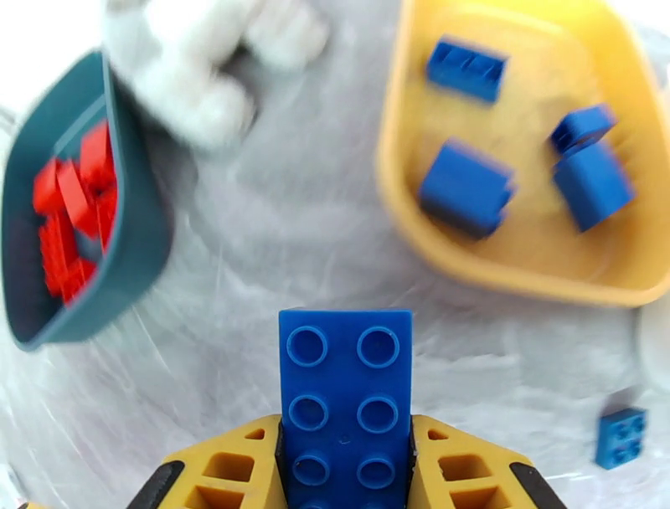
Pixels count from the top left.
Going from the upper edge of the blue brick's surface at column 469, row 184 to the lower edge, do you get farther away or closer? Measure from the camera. Closer
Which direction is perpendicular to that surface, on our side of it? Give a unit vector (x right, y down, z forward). (-0.21, -0.15, -0.97)
